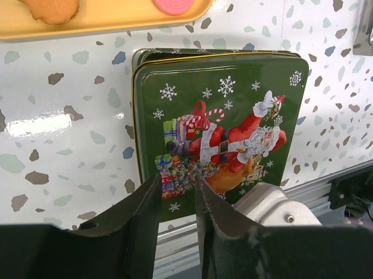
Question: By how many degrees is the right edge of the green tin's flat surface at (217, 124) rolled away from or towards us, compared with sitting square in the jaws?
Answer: away by 21°

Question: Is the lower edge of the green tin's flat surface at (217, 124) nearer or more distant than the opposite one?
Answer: more distant

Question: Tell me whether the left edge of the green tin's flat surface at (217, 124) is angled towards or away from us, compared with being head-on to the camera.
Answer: towards

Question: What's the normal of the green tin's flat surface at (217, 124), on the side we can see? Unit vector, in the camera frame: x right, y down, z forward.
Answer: [0.35, 0.42, -0.84]

